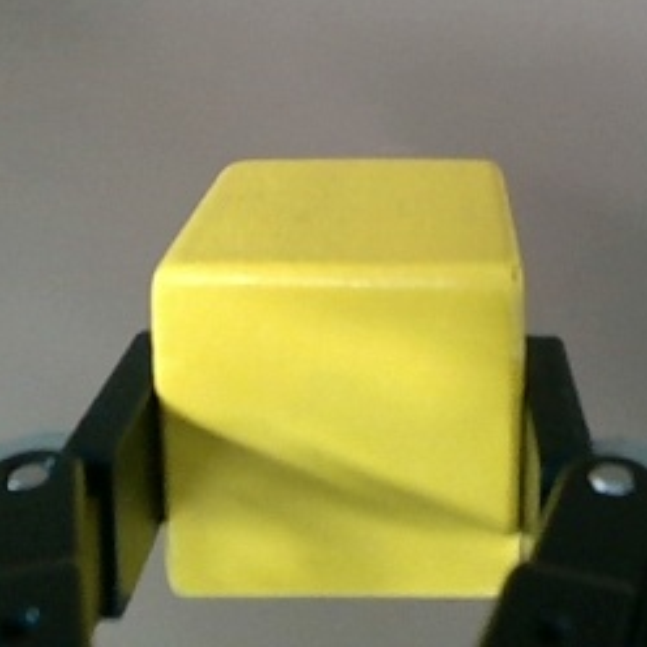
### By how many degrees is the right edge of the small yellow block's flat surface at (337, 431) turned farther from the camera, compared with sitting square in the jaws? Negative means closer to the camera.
-1

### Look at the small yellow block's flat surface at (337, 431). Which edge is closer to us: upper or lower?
upper

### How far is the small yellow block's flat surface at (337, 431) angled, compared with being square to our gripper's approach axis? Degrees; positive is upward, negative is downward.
-1

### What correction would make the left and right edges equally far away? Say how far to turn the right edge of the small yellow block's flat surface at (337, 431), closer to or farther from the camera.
turn it farther from the camera by 6 degrees

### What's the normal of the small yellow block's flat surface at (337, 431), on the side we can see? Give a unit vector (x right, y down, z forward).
(-0.11, 0.40, -0.91)

